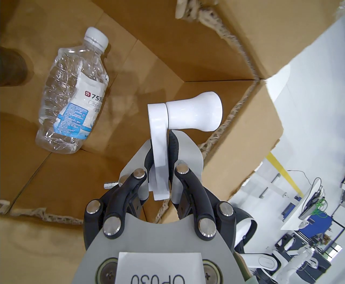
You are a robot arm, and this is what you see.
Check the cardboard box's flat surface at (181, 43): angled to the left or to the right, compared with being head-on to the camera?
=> to the left
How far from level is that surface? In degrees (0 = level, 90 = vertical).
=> 89 degrees
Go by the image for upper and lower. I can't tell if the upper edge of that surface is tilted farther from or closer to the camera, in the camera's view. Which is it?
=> closer to the camera
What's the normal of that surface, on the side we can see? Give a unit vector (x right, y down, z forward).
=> (-0.55, 0.83, 0.09)
